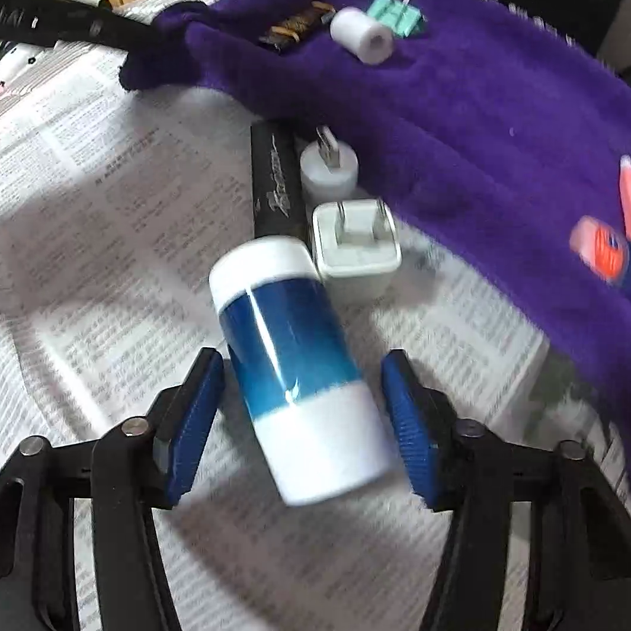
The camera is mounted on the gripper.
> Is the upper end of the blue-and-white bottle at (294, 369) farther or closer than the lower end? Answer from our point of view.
farther
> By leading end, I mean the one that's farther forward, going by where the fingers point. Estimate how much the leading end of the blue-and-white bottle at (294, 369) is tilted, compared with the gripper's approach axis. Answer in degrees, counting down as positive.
-48
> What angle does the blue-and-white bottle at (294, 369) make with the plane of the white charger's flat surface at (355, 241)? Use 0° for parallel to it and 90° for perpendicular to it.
0 degrees
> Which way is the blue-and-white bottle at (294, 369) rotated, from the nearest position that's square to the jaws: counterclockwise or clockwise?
counterclockwise
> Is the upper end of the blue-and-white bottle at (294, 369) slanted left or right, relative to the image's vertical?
left
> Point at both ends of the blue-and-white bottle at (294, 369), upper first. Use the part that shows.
(249, 241) and (343, 494)
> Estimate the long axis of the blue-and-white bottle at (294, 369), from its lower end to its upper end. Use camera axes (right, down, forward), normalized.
[-0.36, -0.89, 0.29]
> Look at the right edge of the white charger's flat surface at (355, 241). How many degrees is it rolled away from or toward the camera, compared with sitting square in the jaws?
2 degrees toward
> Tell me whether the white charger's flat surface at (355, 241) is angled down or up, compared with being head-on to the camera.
up
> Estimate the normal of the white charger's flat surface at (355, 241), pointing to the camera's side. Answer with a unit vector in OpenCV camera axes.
[0.00, -0.32, -0.95]
